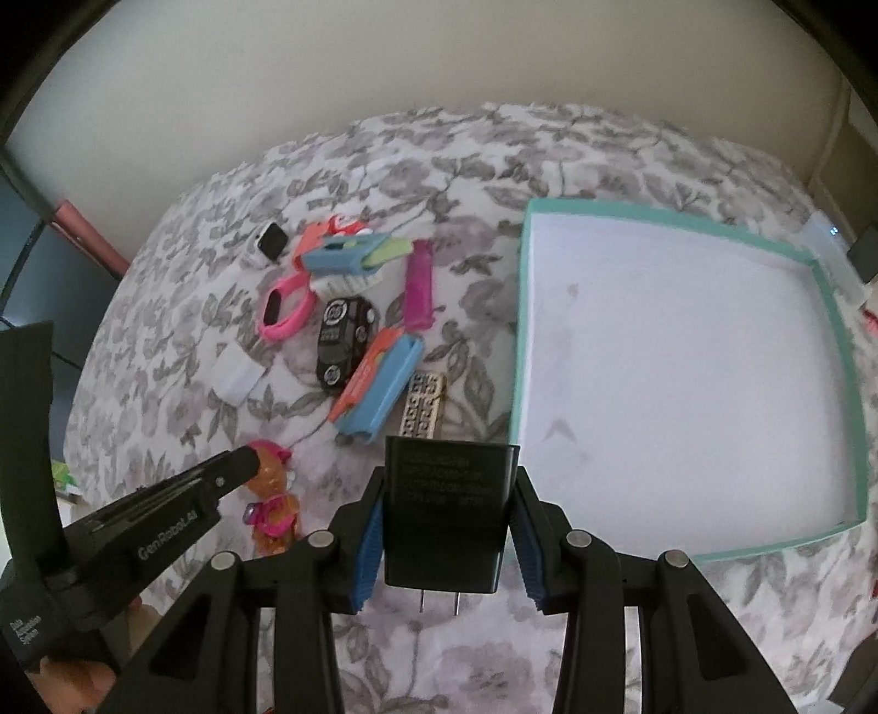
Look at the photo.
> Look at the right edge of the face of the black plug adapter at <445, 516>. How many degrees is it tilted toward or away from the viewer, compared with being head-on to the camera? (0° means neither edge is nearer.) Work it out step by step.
Normal (right, down, forward): [-0.08, -0.13, -0.99]
Result: 4° toward
